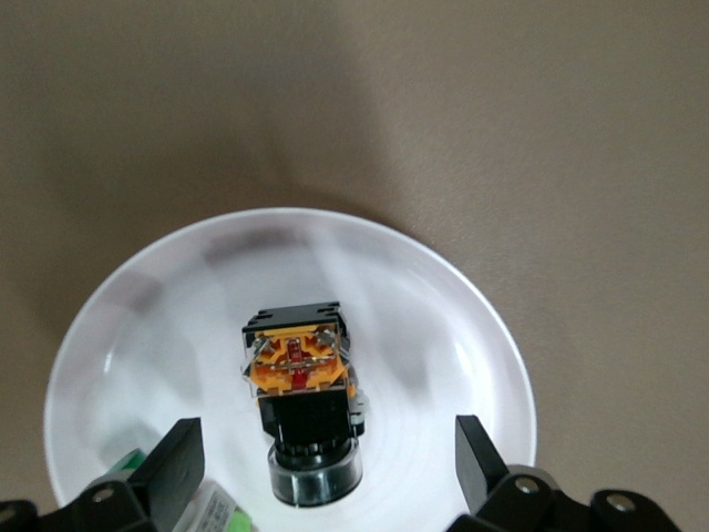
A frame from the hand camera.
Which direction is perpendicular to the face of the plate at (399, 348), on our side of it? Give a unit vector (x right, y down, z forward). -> [0.01, 0.21, -0.98]
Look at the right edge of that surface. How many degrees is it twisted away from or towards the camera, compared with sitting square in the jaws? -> 0°
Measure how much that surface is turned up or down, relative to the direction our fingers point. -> 6° down
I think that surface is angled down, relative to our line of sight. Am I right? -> Yep
